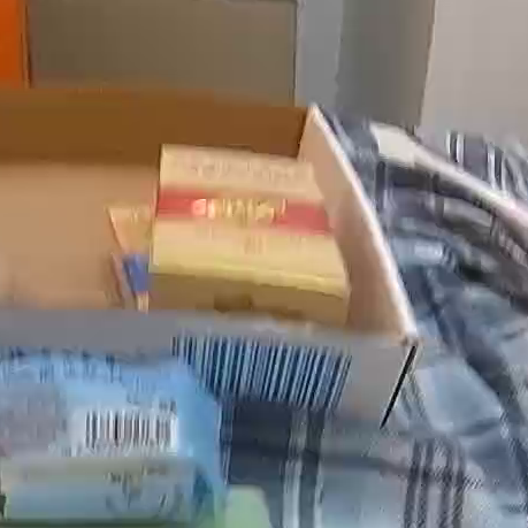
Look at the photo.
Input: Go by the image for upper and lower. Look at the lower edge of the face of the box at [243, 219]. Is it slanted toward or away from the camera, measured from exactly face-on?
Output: toward
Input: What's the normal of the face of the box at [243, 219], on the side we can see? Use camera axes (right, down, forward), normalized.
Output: (0.13, -0.84, -0.52)
